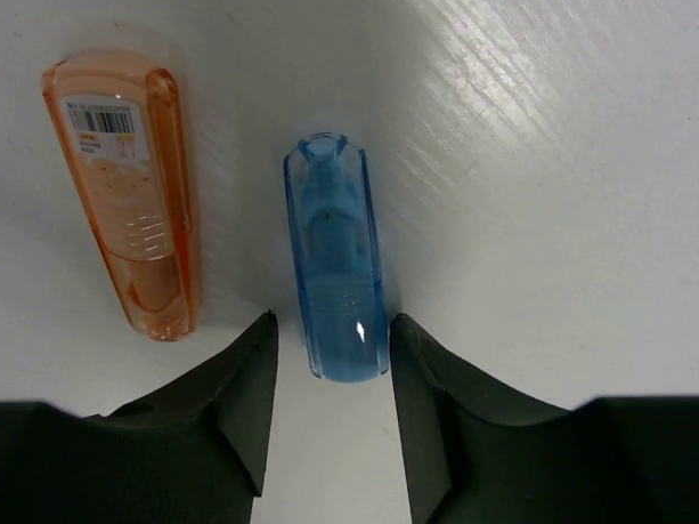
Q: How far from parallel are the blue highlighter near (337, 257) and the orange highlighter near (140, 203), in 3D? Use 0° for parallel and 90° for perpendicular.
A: 13°
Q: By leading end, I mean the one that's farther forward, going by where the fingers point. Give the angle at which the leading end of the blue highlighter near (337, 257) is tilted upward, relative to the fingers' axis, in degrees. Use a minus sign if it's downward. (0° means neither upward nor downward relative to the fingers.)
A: 74
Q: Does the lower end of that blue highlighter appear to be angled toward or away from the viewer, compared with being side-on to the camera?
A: Away from the viewer
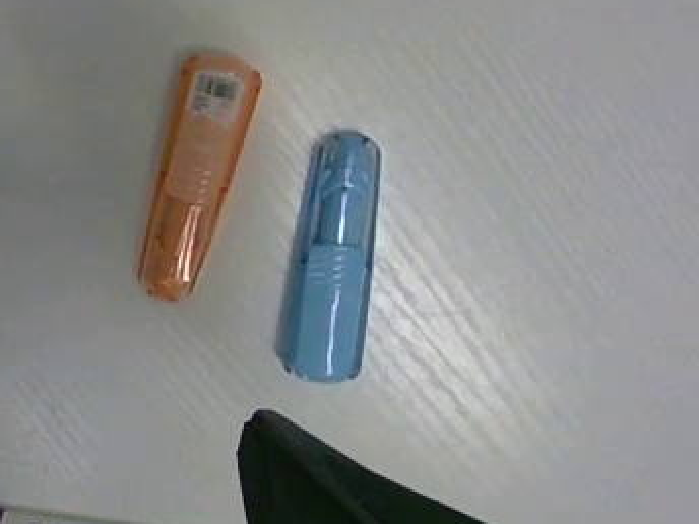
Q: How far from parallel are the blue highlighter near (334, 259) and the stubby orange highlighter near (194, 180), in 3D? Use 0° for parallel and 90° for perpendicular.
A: 12°
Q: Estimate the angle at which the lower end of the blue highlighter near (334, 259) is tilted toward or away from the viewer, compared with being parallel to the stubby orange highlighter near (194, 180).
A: Toward the viewer by 4°
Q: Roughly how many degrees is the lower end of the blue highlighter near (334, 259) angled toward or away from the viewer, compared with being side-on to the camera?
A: Away from the viewer by 6°
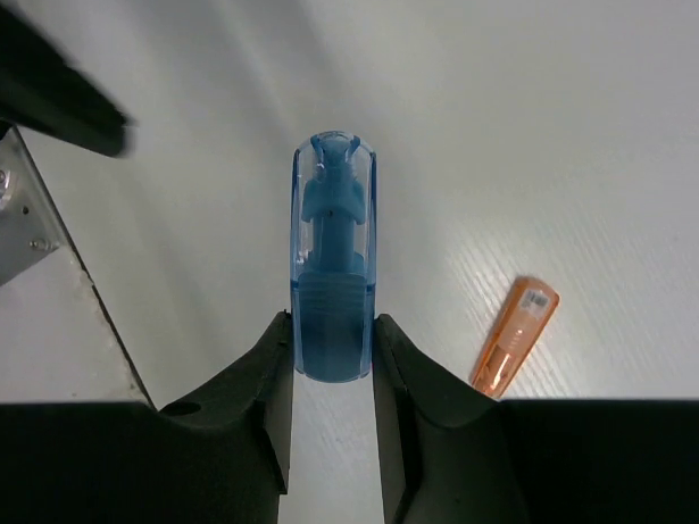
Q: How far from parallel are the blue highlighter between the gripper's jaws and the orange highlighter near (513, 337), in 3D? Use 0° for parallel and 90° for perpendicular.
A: 30°
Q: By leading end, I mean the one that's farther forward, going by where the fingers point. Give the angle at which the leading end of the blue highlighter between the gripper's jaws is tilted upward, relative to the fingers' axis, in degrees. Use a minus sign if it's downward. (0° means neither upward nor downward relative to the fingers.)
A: 72
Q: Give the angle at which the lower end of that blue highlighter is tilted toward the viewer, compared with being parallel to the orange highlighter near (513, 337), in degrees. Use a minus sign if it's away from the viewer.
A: -19
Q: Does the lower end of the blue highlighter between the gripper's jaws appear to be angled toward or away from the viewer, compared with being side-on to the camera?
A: Away from the viewer
